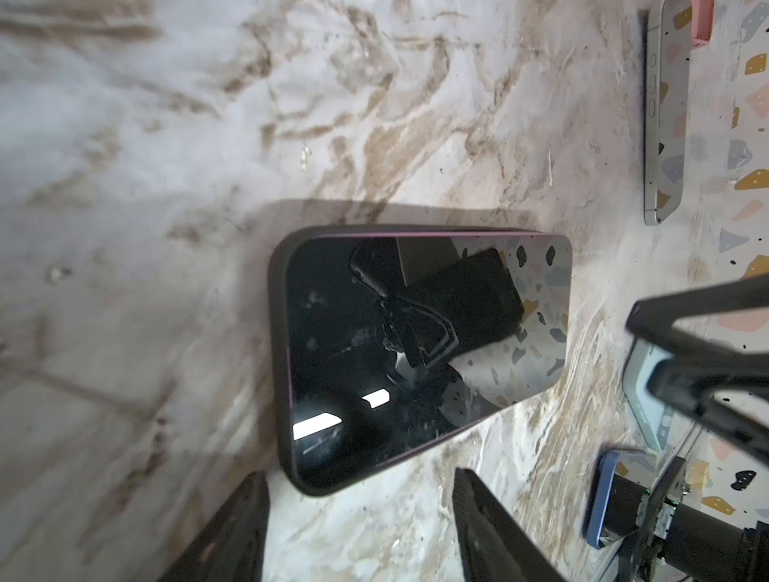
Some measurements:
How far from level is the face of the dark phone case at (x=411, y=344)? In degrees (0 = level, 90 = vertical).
2°
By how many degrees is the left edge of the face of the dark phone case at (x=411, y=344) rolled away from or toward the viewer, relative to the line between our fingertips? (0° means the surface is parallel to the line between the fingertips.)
toward by 33°
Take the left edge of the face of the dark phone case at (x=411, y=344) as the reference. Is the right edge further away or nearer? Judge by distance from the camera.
further away
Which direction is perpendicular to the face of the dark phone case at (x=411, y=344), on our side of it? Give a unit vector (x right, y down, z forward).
(0.61, 0.05, -0.79)
